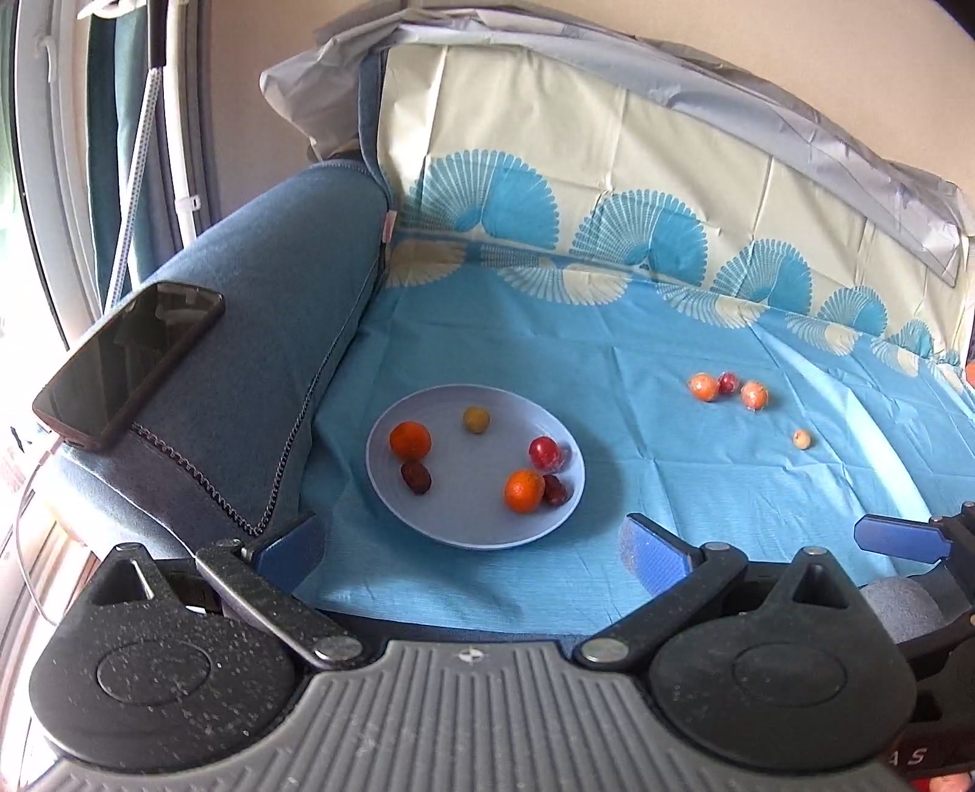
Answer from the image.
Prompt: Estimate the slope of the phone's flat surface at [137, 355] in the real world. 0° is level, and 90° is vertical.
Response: 13°

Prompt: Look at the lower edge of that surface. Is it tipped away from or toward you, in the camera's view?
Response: Toward

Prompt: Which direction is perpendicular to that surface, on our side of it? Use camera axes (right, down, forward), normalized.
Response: x=0.32, y=-0.71, z=-0.62

